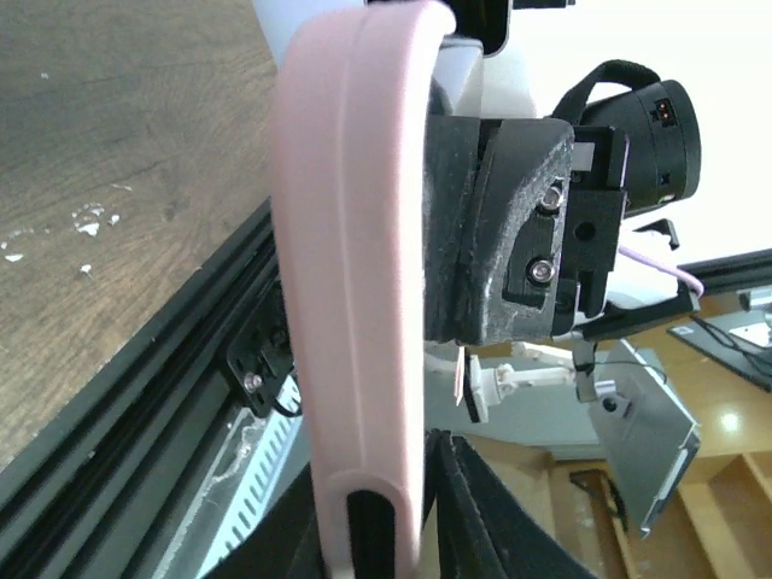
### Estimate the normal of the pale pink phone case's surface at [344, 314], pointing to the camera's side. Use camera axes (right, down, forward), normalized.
x=-0.20, y=0.29, z=-0.94

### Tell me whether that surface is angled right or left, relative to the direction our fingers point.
left

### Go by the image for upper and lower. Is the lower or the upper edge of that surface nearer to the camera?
the upper edge

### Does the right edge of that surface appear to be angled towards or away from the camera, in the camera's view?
towards the camera

